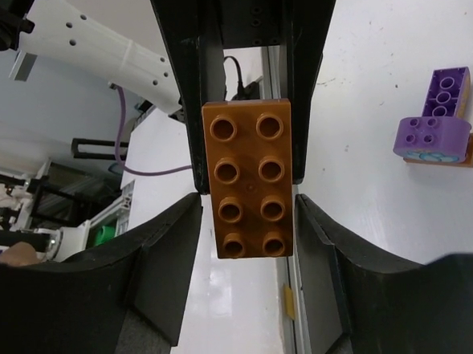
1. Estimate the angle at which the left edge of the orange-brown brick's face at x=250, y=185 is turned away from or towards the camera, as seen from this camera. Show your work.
Normal (right, down, forward): x=-0.10, y=0.30, z=-0.95
Result: 4 degrees away from the camera.
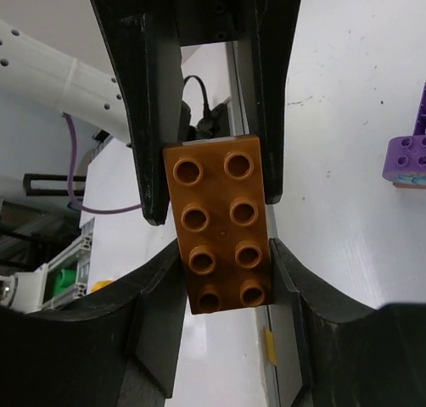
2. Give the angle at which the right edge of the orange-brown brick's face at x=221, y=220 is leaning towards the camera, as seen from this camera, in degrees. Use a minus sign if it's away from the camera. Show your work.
Normal (right, down, forward): x=-0.02, y=0.30, z=-0.95
Result: 0
